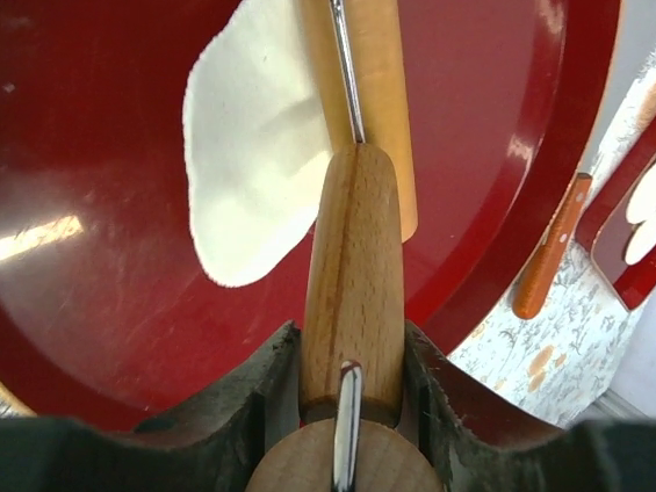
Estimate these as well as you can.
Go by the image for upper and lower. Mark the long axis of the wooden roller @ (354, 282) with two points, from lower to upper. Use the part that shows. (348, 424) and (361, 143)
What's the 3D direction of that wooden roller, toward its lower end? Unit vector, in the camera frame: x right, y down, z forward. (-0.07, 0.72, -0.69)
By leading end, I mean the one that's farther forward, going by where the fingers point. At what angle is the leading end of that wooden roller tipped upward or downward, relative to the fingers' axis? downward by 2 degrees
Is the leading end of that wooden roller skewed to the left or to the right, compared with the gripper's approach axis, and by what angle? to the right by 2 degrees
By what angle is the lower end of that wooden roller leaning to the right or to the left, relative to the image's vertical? to the left by 3 degrees
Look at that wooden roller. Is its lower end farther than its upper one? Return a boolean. false
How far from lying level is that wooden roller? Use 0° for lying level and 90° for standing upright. 51 degrees
